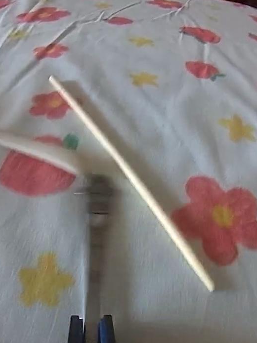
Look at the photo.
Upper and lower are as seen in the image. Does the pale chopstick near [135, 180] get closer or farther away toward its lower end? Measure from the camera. closer
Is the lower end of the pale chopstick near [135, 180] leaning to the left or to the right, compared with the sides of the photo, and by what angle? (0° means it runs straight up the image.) right by 37°
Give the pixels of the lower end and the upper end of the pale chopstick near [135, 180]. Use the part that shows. [212, 291] and [49, 77]
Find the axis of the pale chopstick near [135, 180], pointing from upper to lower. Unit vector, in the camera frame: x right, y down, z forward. x=0.51, y=0.67, z=-0.54
